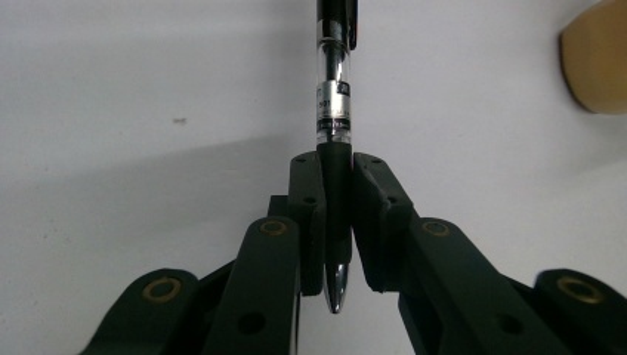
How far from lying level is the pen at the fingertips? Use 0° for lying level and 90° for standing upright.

5°.

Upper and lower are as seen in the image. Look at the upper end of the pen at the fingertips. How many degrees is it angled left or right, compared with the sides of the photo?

1° left.

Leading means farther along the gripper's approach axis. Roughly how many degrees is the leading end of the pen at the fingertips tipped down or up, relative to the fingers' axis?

72° up.

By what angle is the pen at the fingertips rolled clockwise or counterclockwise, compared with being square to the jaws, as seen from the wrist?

1° counterclockwise.

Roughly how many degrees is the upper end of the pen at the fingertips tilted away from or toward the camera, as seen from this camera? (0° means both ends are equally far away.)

4° away from the camera.

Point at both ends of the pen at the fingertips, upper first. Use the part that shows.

x=333, y=0 and x=338, y=312

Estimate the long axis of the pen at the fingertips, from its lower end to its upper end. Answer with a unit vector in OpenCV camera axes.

(-0.02, -1.00, 0.01)

